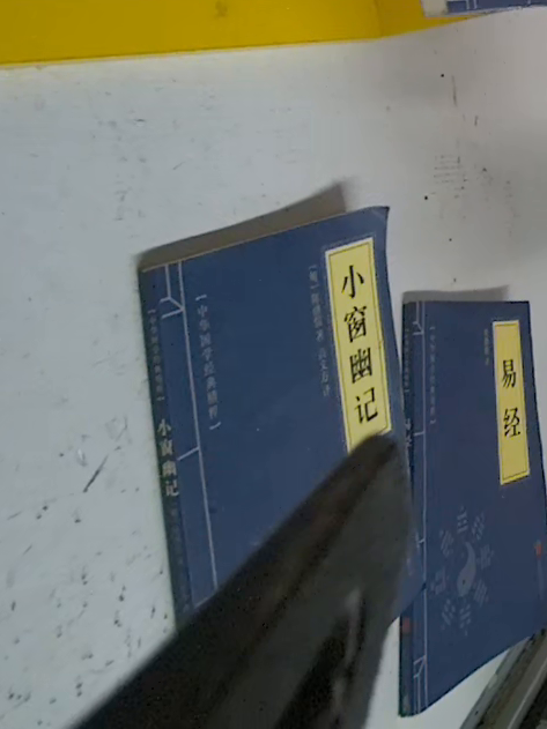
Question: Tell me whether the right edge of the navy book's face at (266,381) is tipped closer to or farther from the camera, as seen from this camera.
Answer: Farther

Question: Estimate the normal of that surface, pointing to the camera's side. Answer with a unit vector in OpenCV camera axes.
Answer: x=0.72, y=-0.02, z=-0.70

